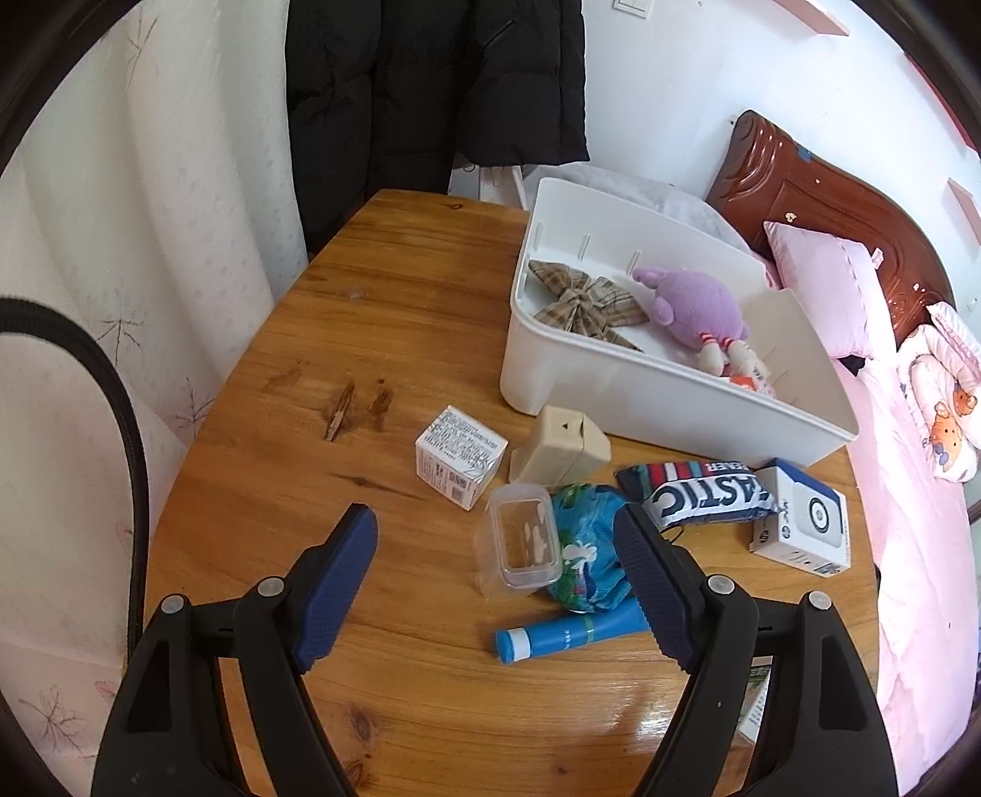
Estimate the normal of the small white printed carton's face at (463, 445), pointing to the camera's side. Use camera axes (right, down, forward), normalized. [0.13, -0.56, -0.82]
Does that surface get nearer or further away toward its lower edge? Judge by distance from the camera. Nearer.
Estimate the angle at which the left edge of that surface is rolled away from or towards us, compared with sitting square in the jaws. 7 degrees towards.
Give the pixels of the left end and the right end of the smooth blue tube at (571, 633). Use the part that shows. (494, 649) and (645, 612)
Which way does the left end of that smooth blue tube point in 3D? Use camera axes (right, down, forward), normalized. [-0.98, 0.04, -0.21]
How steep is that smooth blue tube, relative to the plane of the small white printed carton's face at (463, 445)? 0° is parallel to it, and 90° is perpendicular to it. 1 degree.
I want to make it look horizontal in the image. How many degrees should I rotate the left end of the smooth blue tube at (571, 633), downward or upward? Turn it 14 degrees up.
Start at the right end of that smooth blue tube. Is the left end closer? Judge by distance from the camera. Yes.
